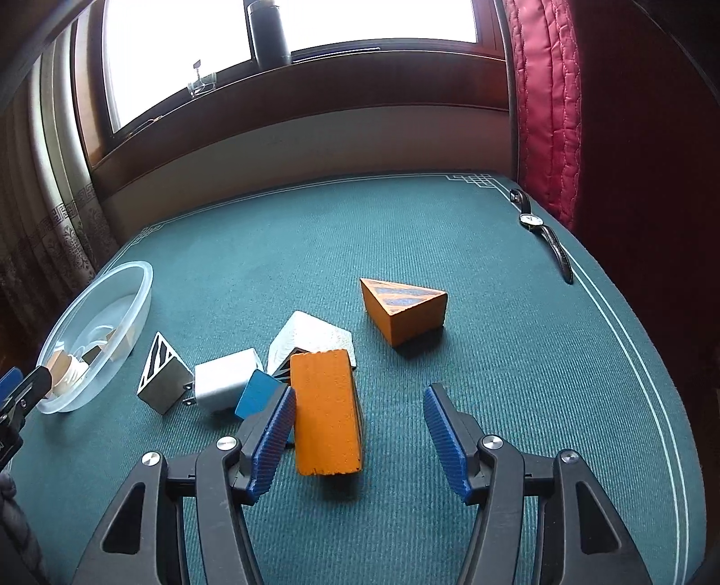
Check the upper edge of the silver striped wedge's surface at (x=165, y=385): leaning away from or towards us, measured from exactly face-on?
Towards
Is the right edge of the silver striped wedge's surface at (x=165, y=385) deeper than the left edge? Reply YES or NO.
YES
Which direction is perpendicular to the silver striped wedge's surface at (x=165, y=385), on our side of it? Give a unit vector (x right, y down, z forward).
(0.81, 0.29, -0.50)
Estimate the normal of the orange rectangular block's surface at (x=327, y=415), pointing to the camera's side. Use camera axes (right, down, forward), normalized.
(-0.11, -0.53, -0.84)
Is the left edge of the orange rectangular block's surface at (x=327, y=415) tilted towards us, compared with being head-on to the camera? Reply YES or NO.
NO
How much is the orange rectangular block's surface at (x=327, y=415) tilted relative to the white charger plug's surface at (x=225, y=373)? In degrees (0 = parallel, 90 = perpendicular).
16°
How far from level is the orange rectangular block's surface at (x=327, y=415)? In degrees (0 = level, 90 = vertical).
17°
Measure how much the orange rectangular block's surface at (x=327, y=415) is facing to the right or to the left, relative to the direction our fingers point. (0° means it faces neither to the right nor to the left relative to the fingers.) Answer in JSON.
{"direction": "left", "degrees": 9}
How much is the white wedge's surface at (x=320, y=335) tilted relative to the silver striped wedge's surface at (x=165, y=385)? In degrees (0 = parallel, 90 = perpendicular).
58°
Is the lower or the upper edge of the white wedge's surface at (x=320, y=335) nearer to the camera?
The lower edge
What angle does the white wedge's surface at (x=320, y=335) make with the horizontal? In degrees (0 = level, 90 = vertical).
44°
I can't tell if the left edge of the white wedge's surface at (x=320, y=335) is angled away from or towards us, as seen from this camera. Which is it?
Towards
